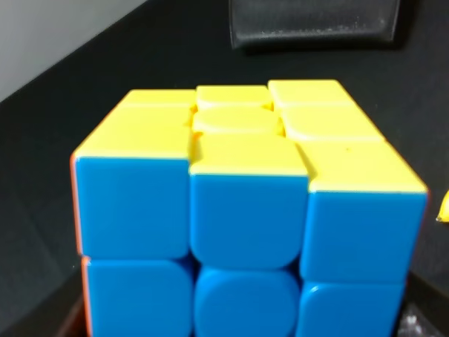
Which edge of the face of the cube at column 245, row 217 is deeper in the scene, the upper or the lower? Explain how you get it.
Normal (right, down, forward): x=0.00, y=0.43, z=-0.90
Result: lower

